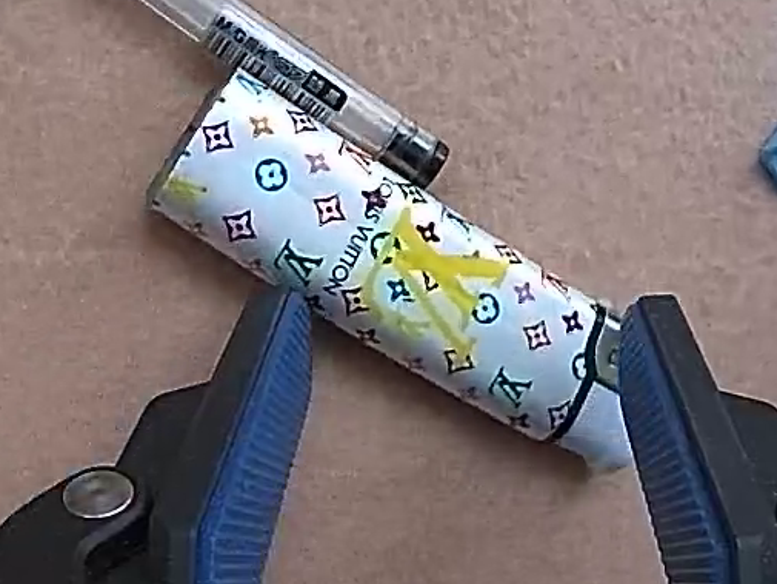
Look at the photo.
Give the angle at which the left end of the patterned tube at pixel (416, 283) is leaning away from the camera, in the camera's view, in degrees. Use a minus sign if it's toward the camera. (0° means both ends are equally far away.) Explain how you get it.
Ends: left (192, 123); right (648, 433)
Axis, right to left (right, down, forward): x=-0.81, y=-0.55, z=-0.21
Result: -15
